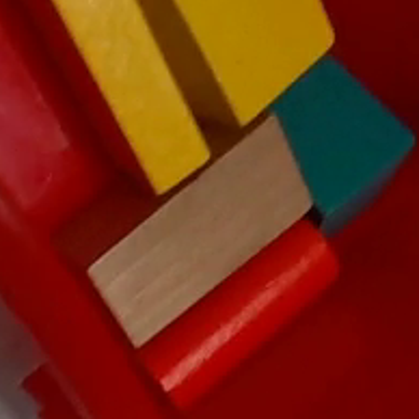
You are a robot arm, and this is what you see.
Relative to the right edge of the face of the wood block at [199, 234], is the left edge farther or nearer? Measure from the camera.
Nearer
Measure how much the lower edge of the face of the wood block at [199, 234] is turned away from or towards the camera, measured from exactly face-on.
14 deg away
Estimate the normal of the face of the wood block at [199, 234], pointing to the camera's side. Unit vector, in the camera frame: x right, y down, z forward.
x=0.54, y=0.19, z=-0.82
